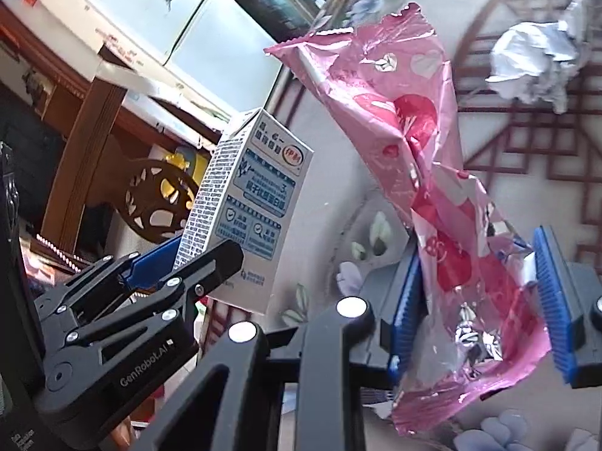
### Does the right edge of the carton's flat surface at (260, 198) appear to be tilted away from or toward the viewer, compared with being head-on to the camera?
Away.

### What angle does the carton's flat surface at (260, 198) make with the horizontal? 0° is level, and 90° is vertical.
87 deg.

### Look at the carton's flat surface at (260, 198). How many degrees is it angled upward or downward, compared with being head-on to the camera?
Down by 5 deg.

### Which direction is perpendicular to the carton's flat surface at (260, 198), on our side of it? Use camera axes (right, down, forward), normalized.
x=0.62, y=0.11, z=-0.78

